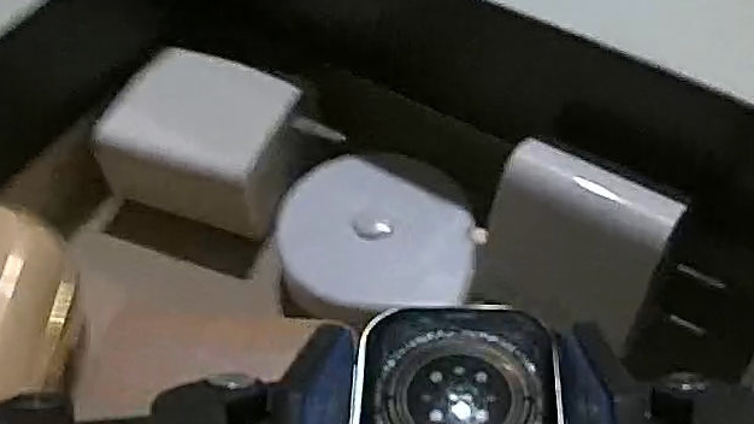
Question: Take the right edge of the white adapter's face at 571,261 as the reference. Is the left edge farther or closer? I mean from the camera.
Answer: farther

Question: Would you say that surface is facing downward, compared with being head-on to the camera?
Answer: yes

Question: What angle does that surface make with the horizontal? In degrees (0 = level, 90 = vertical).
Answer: 62 degrees

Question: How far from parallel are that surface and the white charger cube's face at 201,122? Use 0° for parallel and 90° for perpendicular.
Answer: 61 degrees

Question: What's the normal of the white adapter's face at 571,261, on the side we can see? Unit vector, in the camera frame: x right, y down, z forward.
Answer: [-0.57, 0.28, -0.77]

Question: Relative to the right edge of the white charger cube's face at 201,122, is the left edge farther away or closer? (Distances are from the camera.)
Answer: farther away

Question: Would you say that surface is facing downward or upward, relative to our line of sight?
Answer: up

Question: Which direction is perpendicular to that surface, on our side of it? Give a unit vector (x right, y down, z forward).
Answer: [-0.09, -0.61, -0.79]

